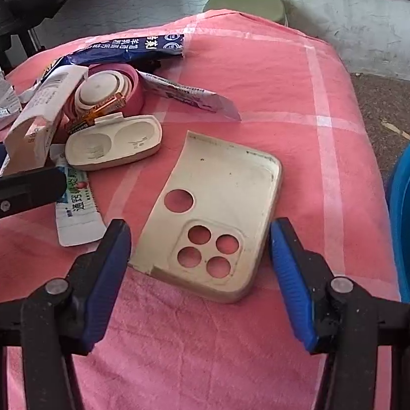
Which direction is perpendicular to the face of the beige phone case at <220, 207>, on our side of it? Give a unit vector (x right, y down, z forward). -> [-0.13, -0.55, -0.83]
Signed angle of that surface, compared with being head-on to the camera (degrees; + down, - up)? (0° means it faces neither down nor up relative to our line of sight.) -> -33
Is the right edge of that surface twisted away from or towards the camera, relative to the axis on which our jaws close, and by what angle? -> Towards by 9°
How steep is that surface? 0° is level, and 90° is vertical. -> 2°
